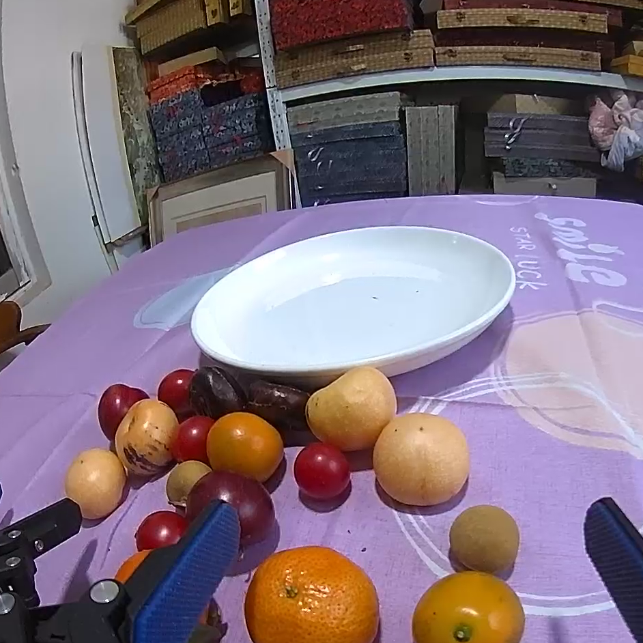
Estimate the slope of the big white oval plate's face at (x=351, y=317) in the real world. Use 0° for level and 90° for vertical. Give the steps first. Normal (right, down, forward): x=-0.20, y=-0.87, z=-0.45
Up: x=-0.20, y=-0.87, z=-0.45
Result: 0°
